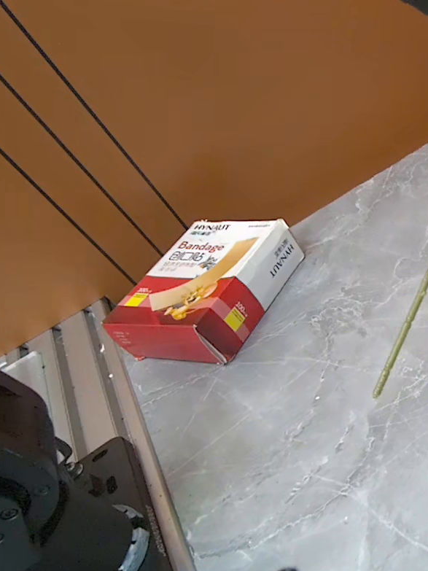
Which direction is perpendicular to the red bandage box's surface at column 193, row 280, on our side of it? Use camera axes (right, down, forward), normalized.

x=-0.52, y=-0.70, z=-0.48

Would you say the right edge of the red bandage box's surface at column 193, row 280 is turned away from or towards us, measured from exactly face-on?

towards

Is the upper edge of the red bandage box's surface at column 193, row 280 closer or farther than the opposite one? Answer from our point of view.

farther

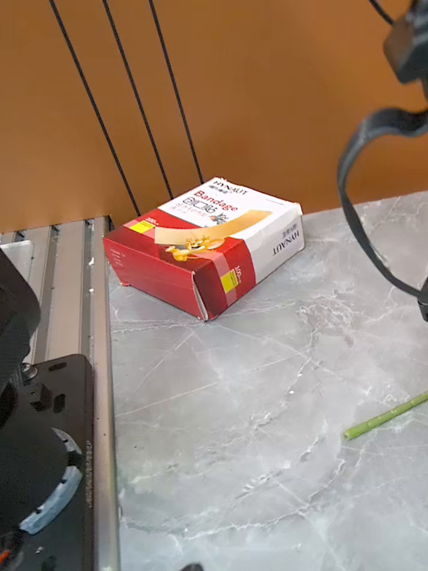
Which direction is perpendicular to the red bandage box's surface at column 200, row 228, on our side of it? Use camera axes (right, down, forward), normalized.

x=-0.22, y=-0.81, z=-0.55

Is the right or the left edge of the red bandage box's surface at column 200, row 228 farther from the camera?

left

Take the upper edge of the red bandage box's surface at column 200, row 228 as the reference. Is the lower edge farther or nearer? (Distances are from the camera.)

nearer

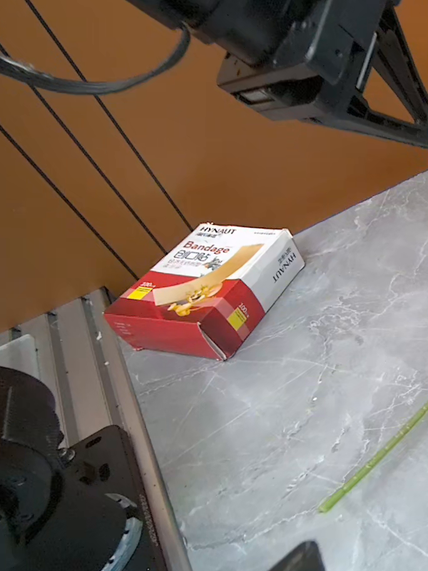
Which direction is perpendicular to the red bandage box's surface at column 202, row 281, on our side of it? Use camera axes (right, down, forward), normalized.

x=-0.46, y=-0.74, z=-0.50

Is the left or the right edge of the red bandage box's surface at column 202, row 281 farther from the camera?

left

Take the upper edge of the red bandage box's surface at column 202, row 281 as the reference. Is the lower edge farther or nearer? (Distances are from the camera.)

nearer

